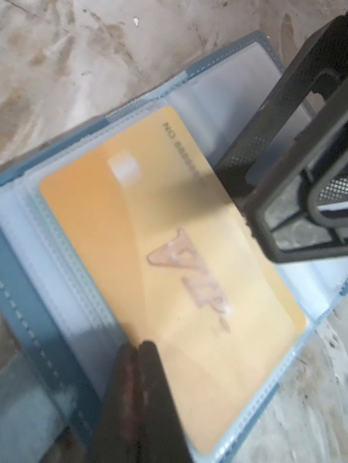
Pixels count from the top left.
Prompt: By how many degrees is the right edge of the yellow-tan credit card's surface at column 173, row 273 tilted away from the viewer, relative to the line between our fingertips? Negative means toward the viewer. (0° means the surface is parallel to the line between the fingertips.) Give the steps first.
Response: Normal (right, down, forward): x=0.45, y=-0.15, z=-0.88
Line between the fingertips: x=0.99, y=-0.01, z=0.12
Result: 20

